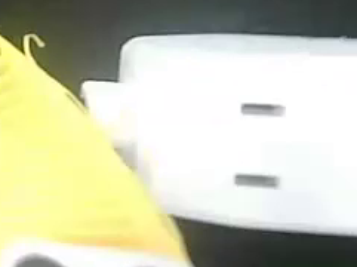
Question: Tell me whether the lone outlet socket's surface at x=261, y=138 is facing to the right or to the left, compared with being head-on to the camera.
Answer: To the right

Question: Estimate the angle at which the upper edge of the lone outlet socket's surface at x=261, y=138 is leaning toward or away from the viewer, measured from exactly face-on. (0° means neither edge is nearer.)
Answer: Toward the viewer by 7°

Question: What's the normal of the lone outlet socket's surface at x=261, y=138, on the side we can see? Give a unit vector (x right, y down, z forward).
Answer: [0.23, 0.11, -0.97]

